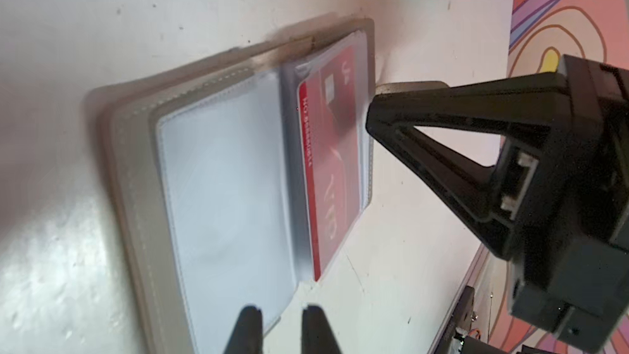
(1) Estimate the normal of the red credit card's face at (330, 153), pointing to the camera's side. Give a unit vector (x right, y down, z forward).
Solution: x=0.88, y=0.17, z=-0.45
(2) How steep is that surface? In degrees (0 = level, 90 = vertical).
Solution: 4°
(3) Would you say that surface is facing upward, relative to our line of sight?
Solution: no
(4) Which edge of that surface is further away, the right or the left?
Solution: the right edge
